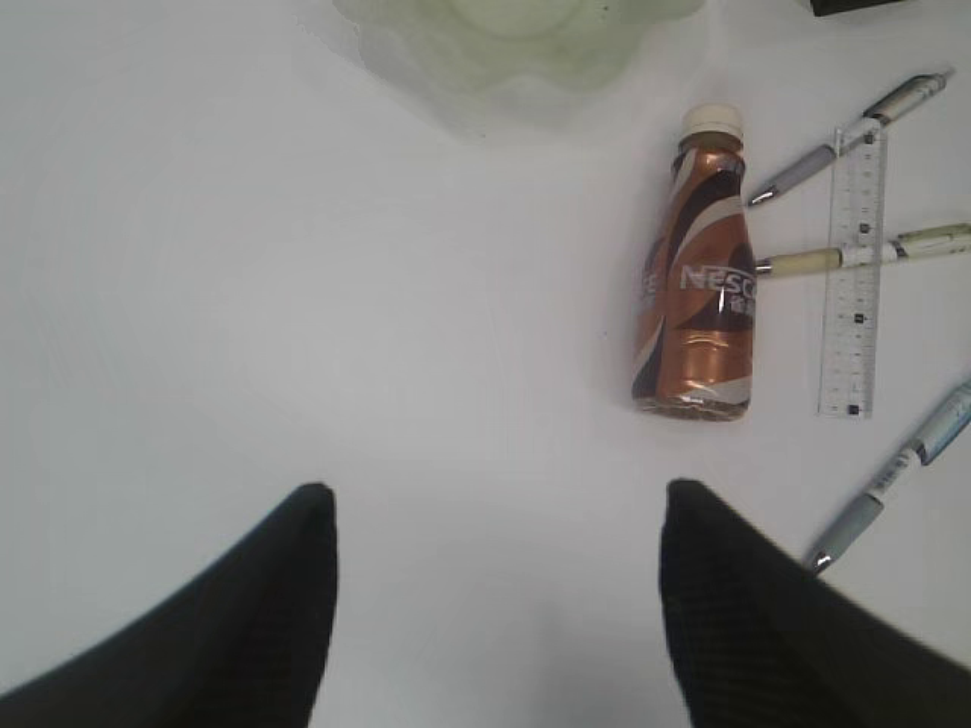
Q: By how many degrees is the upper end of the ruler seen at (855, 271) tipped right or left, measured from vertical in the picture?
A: 3 degrees right
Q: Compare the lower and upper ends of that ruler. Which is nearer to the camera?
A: Lower
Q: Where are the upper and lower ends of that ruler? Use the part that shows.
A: (864, 119) and (846, 418)
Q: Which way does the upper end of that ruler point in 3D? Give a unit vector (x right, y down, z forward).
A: (0.14, -0.98, 0.13)
